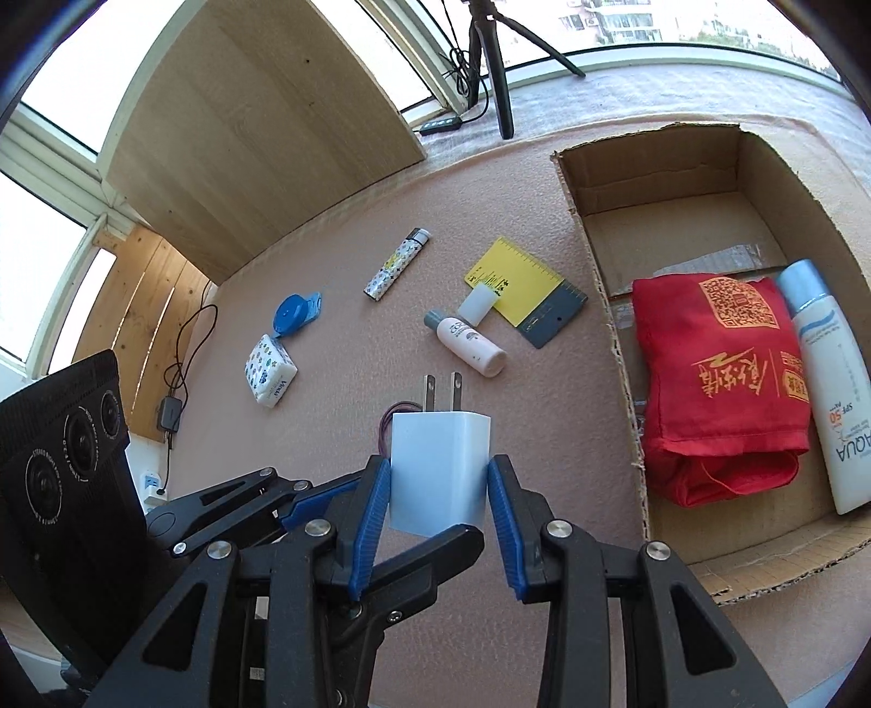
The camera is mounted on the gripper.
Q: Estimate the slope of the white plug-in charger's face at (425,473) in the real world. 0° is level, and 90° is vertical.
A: 10°
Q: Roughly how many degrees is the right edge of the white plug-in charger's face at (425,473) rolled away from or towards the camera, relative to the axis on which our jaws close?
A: 26° towards the camera
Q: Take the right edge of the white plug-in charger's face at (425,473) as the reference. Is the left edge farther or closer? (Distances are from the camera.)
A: Farther
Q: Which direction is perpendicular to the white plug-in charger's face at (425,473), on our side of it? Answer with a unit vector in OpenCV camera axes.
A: (-0.43, -0.25, -0.87)
